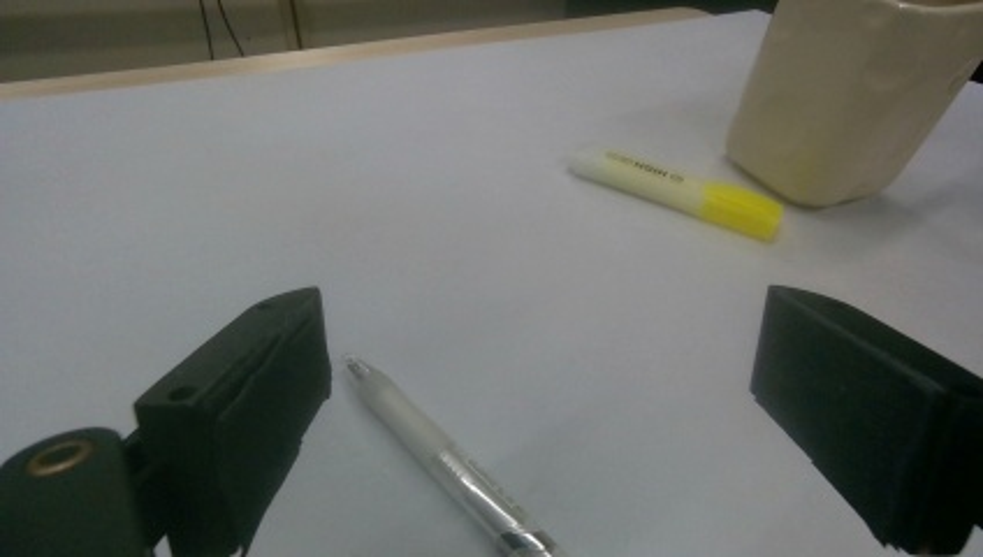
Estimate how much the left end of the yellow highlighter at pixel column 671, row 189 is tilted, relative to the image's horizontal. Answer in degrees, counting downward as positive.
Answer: -17
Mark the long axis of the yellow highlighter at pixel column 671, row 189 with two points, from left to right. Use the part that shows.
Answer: column 570, row 158 and column 782, row 223
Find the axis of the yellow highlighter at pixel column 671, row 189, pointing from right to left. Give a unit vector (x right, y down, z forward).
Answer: x=-0.89, y=-0.36, z=0.30
